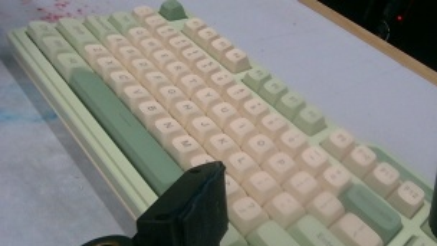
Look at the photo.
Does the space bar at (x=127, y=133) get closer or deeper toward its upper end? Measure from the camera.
Deeper
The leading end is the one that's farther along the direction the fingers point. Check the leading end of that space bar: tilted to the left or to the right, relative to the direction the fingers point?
Left
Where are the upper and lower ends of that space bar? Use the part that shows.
(x=75, y=72) and (x=172, y=185)
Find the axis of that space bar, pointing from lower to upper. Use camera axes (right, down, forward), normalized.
[-0.57, -0.54, 0.62]
